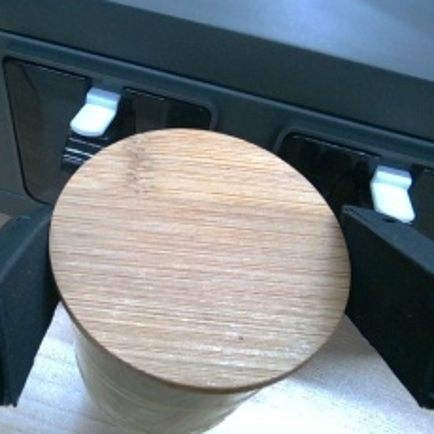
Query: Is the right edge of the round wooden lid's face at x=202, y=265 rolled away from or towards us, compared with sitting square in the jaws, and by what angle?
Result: Away from us by 5 deg
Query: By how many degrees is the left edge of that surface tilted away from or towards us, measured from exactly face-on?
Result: Towards us by 11 deg
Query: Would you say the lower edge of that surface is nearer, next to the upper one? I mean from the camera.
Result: Yep
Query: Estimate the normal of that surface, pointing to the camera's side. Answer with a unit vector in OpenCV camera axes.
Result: (0.20, -0.51, -0.83)
